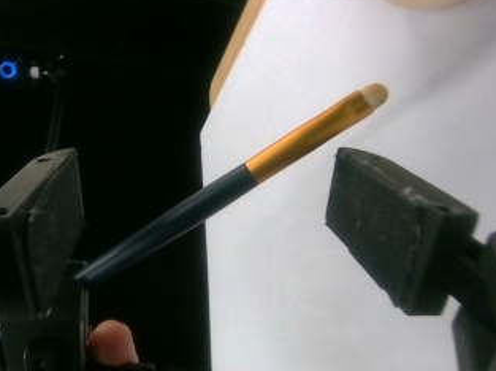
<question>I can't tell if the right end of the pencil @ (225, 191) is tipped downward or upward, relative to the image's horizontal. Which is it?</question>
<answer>Up.</answer>
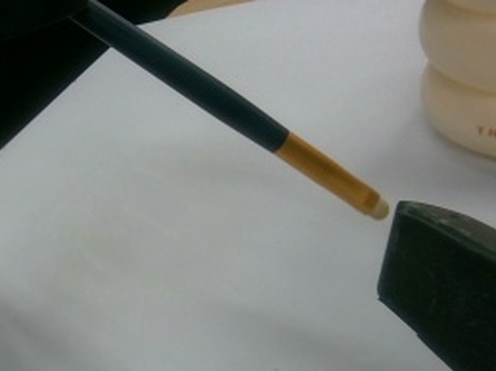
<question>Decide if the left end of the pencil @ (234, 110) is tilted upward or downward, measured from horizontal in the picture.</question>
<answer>Up.</answer>
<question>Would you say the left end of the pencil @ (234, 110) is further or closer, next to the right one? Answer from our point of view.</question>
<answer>Closer.</answer>
